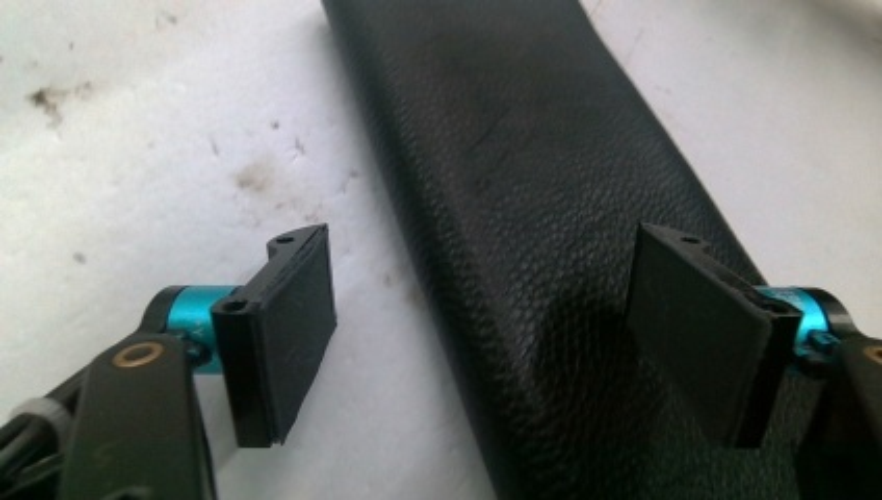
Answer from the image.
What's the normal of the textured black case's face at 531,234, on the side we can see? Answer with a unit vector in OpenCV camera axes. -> x=0.30, y=-0.41, z=-0.86
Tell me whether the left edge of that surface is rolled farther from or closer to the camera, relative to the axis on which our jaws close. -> Closer
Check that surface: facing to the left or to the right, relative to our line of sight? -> Right
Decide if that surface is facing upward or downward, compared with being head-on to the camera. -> Up
